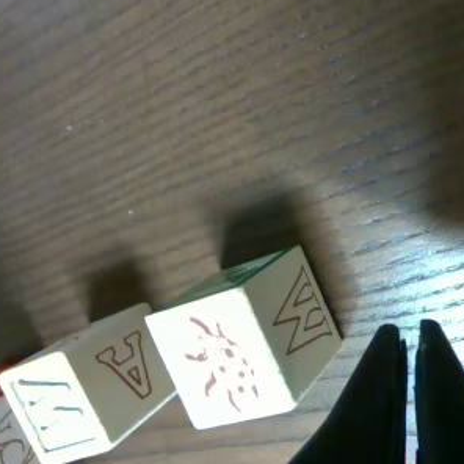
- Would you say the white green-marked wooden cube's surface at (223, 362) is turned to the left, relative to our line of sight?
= yes
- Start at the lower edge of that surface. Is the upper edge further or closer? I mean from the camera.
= closer
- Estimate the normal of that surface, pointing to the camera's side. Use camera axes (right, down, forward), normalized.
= [-0.55, 0.27, -0.79]
